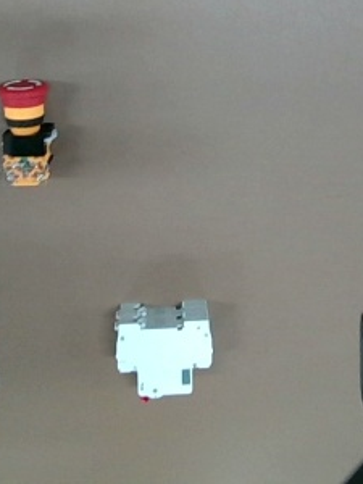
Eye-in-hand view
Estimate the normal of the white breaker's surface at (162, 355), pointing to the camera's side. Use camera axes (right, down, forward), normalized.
[0.03, 0.39, -0.92]
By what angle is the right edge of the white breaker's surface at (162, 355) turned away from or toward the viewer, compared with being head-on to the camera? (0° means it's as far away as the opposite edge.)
1 degree away from the viewer
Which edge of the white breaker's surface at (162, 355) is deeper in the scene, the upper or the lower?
the lower edge
